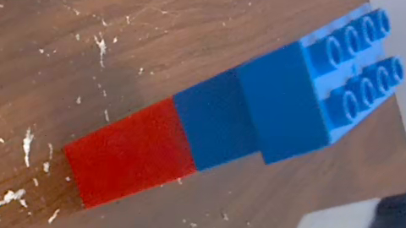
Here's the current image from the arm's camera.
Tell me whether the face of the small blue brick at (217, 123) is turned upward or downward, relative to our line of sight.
downward
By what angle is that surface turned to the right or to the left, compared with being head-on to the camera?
42° to the left
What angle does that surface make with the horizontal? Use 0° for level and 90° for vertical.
72°
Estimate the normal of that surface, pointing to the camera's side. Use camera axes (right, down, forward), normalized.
x=-0.66, y=0.23, z=-0.71
